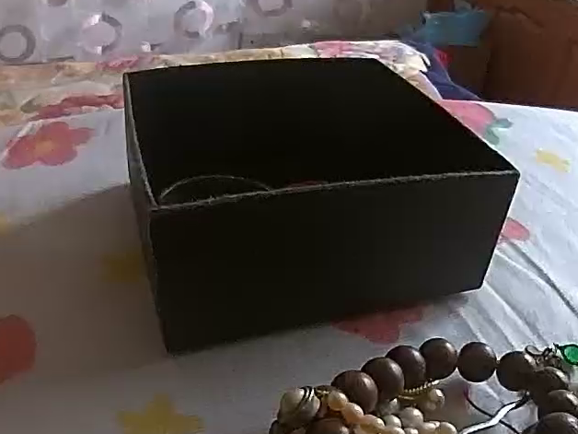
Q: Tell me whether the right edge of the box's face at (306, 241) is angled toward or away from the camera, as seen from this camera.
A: Away.
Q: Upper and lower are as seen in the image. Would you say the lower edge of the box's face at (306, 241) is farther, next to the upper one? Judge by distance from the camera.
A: Yes.
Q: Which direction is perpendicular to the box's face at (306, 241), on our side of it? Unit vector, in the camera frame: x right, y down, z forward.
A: [0.32, 0.53, -0.79]
